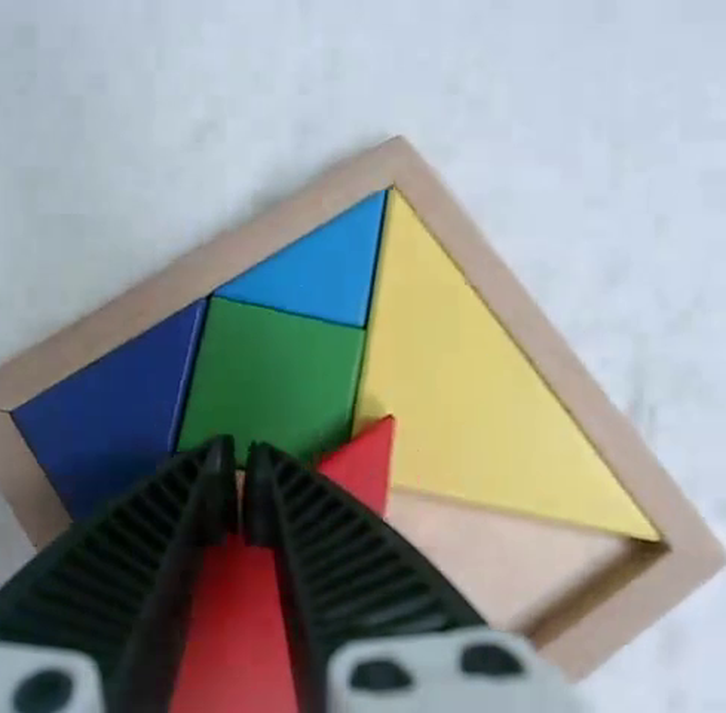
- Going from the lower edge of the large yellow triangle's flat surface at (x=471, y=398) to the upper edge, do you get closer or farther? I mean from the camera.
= Farther
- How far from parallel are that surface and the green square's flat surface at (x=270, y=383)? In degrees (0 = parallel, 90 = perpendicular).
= 1°
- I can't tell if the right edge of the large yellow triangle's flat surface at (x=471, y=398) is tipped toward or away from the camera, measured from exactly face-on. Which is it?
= Away
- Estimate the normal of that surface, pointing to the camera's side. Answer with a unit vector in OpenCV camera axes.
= (0.24, -0.19, -0.95)
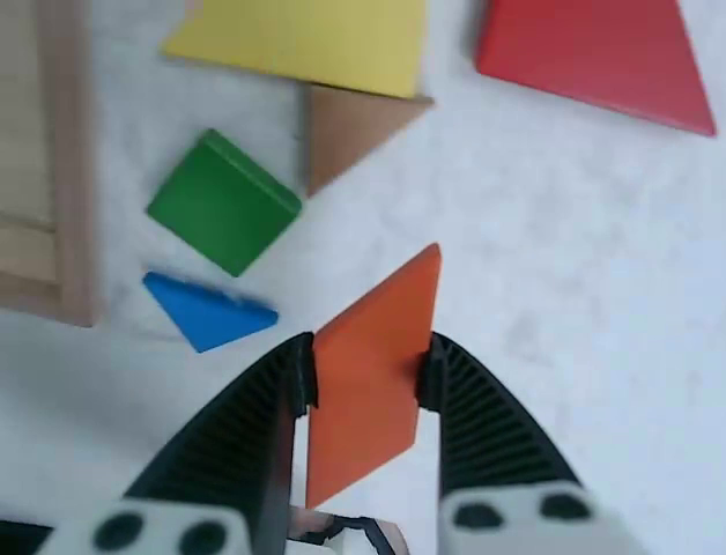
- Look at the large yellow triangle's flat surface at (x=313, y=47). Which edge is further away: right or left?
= Left
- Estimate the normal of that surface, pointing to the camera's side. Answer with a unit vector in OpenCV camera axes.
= (-0.08, 0.51, -0.85)
